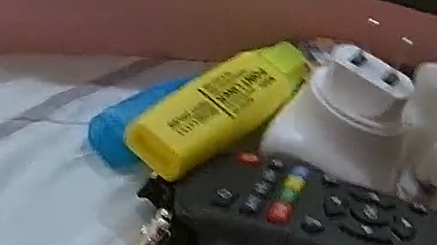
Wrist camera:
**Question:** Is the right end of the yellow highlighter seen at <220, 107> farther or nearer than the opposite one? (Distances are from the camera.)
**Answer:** farther

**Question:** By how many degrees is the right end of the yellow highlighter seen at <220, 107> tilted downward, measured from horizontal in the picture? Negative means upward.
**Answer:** -35

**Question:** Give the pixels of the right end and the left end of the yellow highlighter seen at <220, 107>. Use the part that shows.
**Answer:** <301, 52> and <139, 164>

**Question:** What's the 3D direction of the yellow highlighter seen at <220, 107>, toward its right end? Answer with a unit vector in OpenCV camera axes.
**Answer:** (0.51, -0.38, 0.77)

